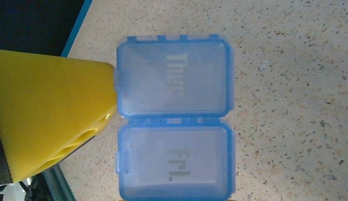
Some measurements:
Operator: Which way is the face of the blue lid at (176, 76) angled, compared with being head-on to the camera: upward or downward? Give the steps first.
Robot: Normal (right, down, forward): (-0.06, -0.13, -0.99)
Result: up
